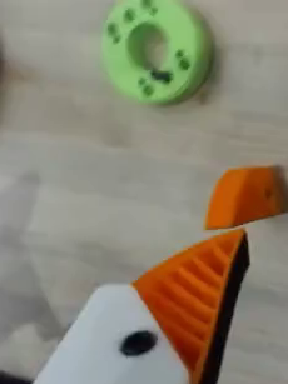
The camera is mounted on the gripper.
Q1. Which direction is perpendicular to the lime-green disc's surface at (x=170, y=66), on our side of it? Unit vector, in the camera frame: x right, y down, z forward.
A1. x=-0.59, y=0.04, z=-0.81

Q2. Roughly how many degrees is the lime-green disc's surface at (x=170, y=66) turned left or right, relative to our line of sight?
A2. left by 33°

